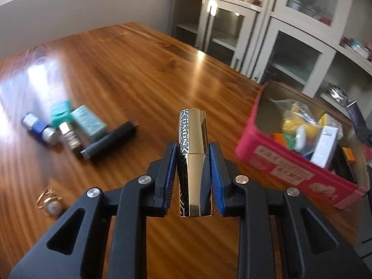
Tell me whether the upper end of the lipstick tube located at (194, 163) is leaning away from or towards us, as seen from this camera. Away.
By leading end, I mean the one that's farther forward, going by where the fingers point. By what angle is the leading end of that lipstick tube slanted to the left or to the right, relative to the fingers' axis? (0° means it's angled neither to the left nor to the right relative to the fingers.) 0°.
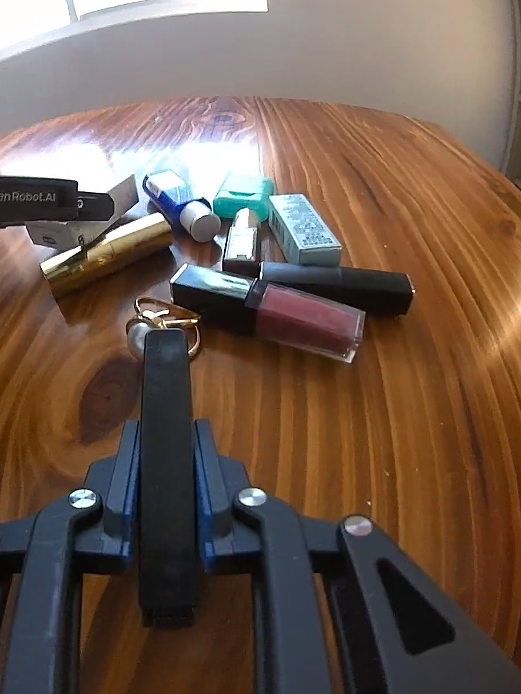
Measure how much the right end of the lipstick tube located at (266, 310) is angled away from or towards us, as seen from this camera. 9° towards.
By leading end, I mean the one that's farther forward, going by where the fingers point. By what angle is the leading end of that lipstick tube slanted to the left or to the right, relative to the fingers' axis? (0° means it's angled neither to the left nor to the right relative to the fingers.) 63° left.
